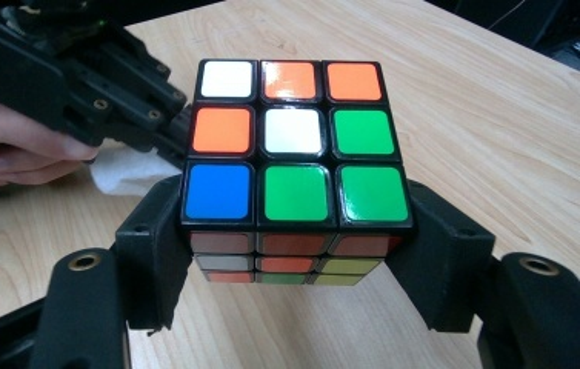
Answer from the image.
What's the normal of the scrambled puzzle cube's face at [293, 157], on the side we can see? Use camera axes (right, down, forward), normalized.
[0.10, -0.47, -0.88]
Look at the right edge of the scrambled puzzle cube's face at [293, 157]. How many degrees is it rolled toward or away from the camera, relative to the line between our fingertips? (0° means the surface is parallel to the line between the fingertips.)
0 degrees.
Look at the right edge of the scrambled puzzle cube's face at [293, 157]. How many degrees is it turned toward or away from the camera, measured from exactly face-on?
Away from the camera by 7 degrees.
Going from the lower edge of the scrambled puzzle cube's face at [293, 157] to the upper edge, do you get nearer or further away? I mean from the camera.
Further away.
